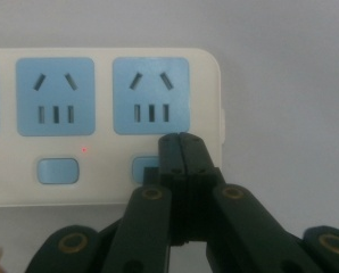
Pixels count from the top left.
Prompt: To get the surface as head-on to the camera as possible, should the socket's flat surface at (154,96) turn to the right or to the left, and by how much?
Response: Turn it left by 4°

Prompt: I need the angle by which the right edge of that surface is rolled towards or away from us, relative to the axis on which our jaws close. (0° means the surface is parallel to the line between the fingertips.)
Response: Away by 4°

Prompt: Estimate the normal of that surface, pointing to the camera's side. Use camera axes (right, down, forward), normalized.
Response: x=0.12, y=0.02, z=-0.99

